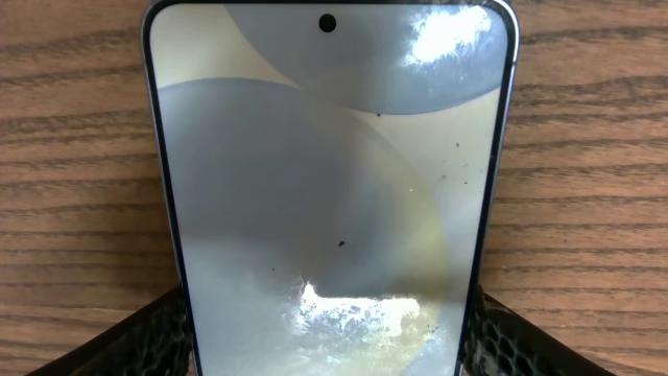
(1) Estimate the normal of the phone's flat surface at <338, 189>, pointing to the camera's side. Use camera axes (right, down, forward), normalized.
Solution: [-0.03, 0.33, -0.94]
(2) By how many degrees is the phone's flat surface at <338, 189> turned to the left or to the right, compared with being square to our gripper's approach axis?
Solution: 1 degree left
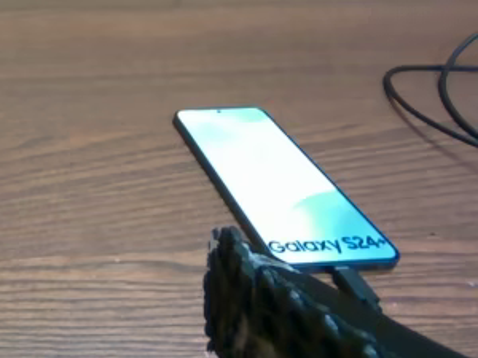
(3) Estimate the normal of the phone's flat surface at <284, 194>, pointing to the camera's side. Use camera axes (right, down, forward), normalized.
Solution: [0.24, -0.76, -0.60]
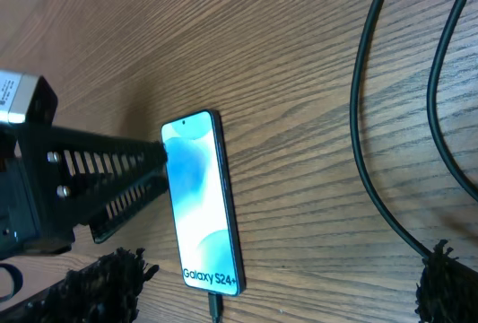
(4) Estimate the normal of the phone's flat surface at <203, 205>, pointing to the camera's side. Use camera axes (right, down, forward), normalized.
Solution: [-0.68, 0.09, -0.73]
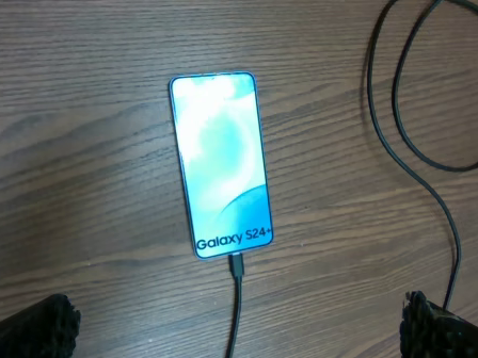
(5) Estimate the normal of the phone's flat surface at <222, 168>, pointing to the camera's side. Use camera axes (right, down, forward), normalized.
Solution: [0.28, 0.06, -0.96]
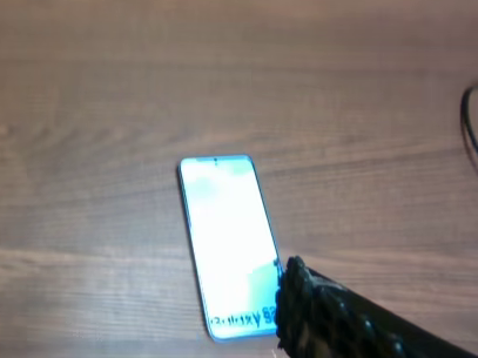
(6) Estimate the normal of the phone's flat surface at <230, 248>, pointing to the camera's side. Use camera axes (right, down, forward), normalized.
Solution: [0.36, -0.35, -0.87]
